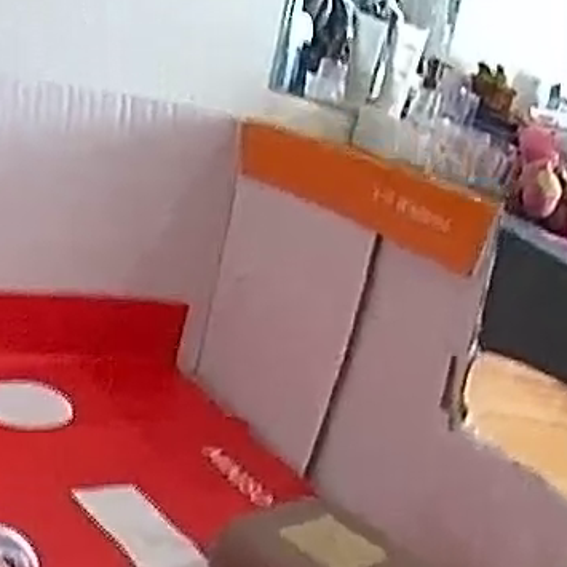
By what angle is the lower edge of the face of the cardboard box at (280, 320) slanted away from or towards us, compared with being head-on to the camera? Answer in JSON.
{"direction": "towards", "degrees": 8}

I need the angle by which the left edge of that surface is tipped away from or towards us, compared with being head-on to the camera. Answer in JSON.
{"direction": "away", "degrees": 50}

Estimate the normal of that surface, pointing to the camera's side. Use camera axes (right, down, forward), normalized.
(-0.76, -0.11, -0.64)

